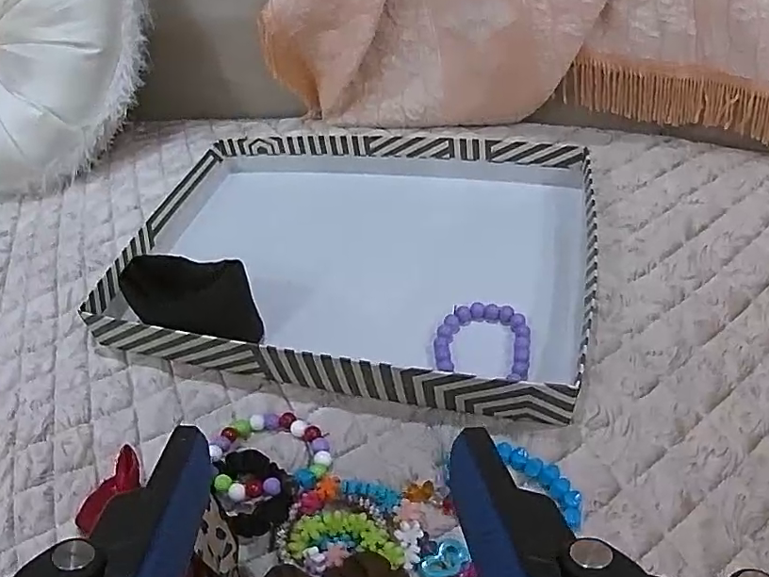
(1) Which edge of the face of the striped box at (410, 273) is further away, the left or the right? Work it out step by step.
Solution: Normal (right, down, forward): (-0.14, -0.71, -0.69)
Result: left
